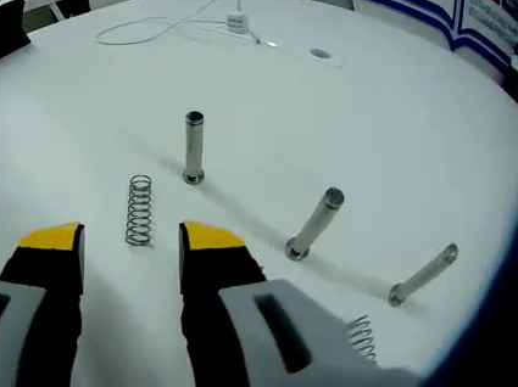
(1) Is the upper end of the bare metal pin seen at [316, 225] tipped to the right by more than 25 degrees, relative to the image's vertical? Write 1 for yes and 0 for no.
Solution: 1
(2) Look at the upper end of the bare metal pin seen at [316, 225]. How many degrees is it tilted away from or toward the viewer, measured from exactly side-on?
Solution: Toward the viewer by 53 degrees
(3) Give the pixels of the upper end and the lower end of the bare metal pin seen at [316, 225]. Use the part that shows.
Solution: [339, 189] and [289, 258]
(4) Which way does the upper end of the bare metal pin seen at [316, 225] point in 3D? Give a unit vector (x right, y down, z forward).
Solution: [0.20, -0.60, -0.78]
